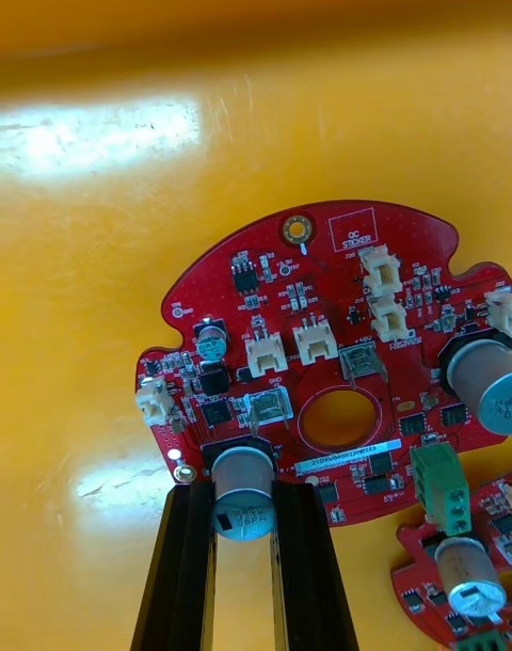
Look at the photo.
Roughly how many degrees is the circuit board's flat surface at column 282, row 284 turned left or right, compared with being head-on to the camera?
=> 7 deg right
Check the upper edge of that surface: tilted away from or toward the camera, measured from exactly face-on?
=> toward
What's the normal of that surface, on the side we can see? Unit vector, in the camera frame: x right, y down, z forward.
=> x=0.06, y=0.35, z=-0.94
